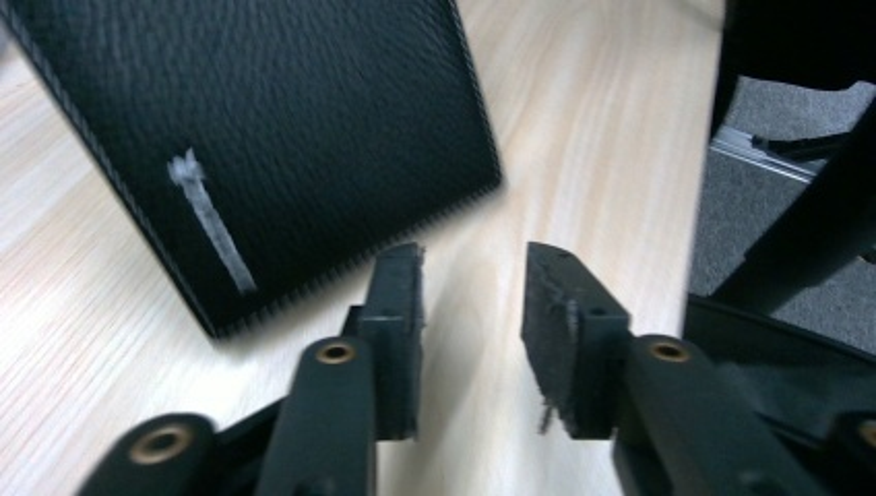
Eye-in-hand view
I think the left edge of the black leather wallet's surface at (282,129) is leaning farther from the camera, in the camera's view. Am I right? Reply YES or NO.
NO
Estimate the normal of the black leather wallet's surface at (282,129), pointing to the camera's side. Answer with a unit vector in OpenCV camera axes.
x=0.46, y=0.05, z=-0.88
